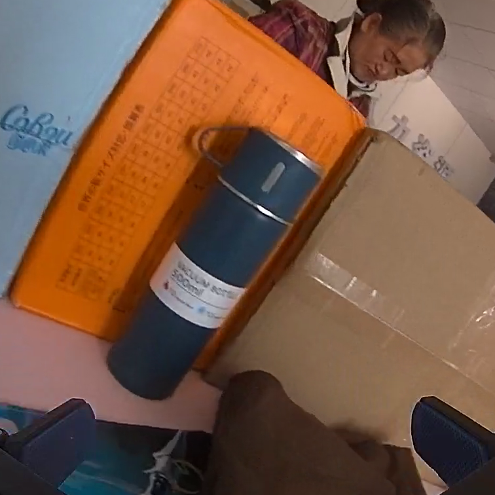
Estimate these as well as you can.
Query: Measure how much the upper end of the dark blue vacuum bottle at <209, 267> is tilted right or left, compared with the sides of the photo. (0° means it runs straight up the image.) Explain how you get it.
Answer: Ends: upper <293, 147>; lower <127, 389>
Result: 34° right
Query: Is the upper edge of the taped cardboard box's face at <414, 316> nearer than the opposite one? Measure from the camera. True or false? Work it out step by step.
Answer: Normal (right, down, forward): x=0.12, y=0.27, z=-0.96
Result: true
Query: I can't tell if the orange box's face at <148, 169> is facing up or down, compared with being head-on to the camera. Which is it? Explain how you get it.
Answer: Normal (right, down, forward): x=0.37, y=0.41, z=-0.83
Result: down
